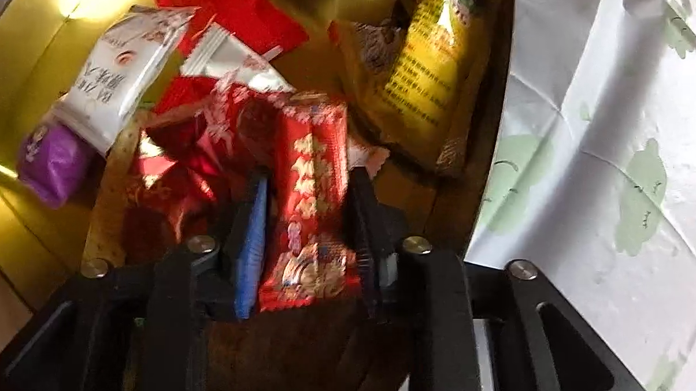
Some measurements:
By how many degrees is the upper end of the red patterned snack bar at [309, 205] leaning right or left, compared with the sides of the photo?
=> right by 1 deg
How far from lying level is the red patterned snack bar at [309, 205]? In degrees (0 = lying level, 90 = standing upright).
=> 3 deg
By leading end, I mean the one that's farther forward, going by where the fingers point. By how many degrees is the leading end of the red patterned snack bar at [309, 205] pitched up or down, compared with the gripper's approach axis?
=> up by 51 deg
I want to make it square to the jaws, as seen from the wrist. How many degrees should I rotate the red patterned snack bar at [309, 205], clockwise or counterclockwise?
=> turn it counterclockwise by 1 deg
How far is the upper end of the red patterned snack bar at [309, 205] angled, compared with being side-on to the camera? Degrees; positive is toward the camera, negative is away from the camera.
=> -6
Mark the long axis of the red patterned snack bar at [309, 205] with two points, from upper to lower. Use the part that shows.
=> [311, 93] and [307, 315]
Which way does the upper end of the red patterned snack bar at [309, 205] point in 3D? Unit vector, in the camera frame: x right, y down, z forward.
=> x=-0.01, y=-0.99, z=0.11
